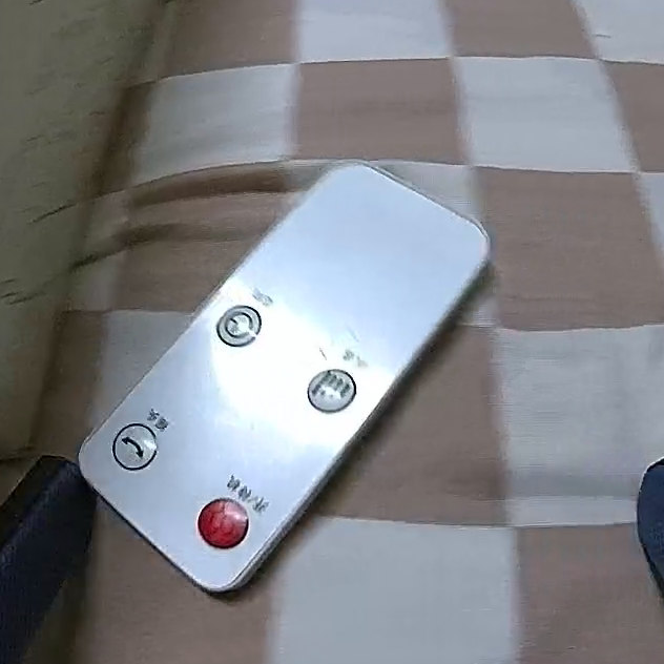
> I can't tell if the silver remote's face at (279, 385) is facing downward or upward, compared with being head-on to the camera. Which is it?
up
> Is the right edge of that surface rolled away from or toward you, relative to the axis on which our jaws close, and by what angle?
toward by 2 degrees
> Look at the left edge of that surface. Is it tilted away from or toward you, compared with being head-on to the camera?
away
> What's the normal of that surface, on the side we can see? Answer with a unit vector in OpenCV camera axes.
[-0.08, -0.41, -0.91]
